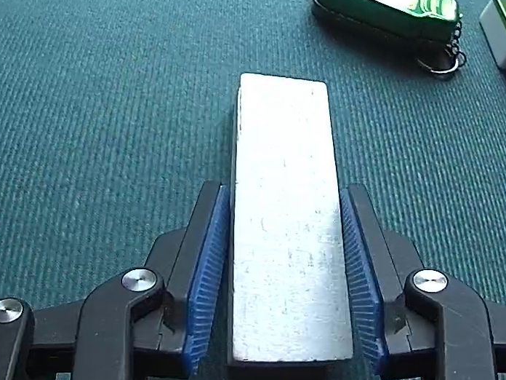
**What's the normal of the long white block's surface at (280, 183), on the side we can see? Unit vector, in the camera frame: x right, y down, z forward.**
[0.10, -0.48, -0.87]

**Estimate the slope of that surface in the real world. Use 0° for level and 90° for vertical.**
4 degrees

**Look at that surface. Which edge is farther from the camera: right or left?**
the right edge

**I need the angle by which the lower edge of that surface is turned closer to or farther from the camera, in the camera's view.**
closer to the camera by 30 degrees

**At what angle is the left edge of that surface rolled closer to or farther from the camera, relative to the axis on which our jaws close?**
closer to the camera by 8 degrees

